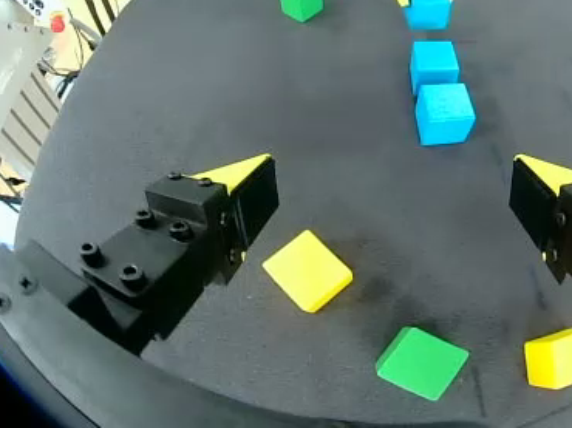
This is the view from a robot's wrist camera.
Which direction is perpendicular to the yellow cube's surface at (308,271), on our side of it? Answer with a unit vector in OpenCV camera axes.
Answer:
[-0.18, -0.34, -0.92]
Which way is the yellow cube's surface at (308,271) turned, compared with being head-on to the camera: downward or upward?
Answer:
up
